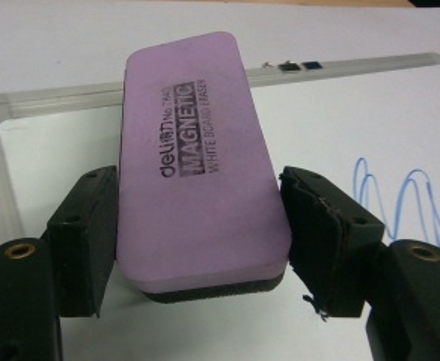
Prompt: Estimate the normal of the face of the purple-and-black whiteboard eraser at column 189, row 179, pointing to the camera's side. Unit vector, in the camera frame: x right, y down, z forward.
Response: (0.02, -0.53, -0.85)

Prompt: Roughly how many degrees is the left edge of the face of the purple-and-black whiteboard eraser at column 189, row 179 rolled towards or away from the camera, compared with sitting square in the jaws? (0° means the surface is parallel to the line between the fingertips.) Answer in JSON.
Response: {"direction": "away", "degrees": 6}

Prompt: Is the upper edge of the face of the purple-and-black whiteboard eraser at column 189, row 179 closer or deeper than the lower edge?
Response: Deeper.

